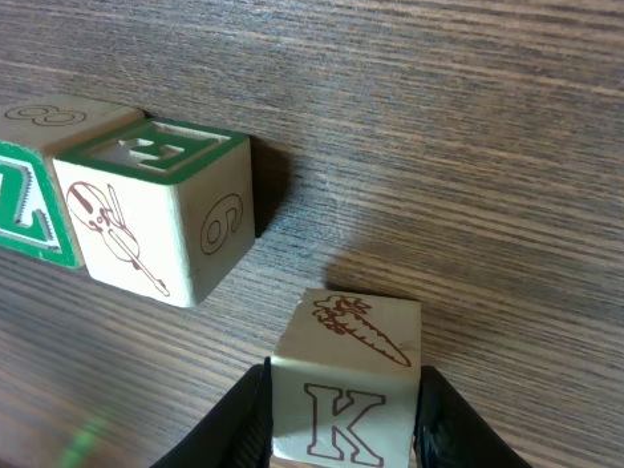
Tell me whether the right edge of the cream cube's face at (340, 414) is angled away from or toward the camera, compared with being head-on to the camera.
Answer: Toward the camera.
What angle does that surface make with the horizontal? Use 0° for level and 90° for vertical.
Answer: 14°.
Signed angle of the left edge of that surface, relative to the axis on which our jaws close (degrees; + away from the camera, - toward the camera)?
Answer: 8
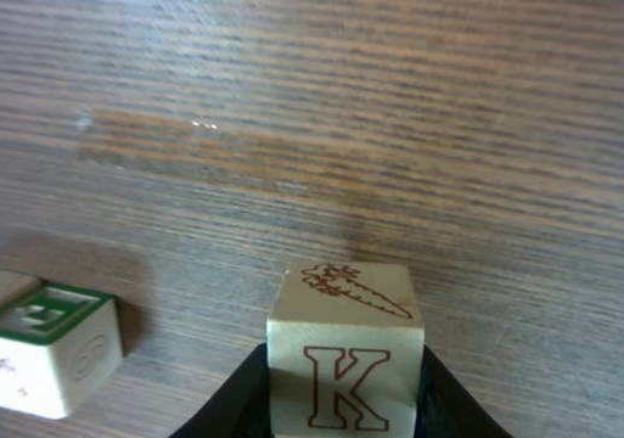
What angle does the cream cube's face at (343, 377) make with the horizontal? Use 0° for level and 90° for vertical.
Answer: 11°.
